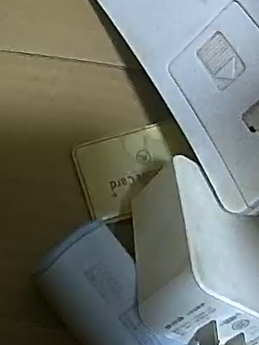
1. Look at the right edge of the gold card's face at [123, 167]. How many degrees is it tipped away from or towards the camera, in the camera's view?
12 deg away.
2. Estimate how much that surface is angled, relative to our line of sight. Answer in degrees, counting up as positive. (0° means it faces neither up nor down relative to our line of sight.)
20
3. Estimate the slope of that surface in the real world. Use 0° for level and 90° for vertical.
3 deg.
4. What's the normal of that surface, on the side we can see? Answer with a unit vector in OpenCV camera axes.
[0.20, -0.33, -0.92]
